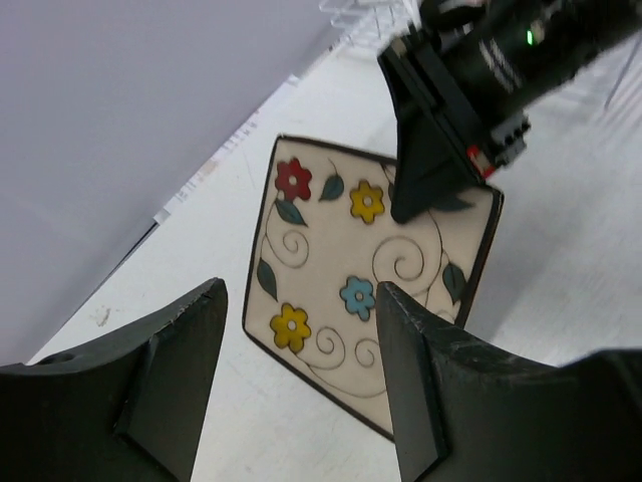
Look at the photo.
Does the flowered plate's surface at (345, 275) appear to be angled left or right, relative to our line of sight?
Left.
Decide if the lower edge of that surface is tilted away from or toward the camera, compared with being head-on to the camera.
Away from the camera.
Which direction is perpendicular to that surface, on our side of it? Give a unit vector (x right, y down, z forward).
x=-0.59, y=0.11, z=-0.80
